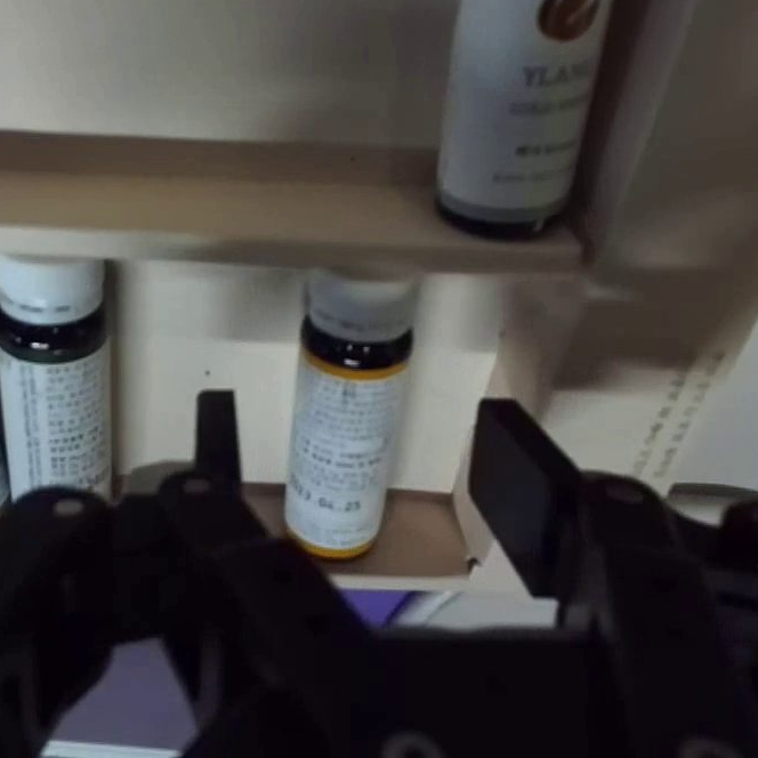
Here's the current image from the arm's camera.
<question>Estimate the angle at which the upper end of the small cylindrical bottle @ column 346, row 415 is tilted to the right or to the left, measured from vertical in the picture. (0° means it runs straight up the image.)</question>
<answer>7 deg right</answer>
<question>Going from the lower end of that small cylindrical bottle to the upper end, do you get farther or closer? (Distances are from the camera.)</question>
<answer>Closer</answer>
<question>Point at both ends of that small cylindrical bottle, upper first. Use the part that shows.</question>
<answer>column 364, row 275 and column 327, row 557</answer>
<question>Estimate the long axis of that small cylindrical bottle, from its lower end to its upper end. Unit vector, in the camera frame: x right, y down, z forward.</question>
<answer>[0.12, -0.81, -0.57]</answer>
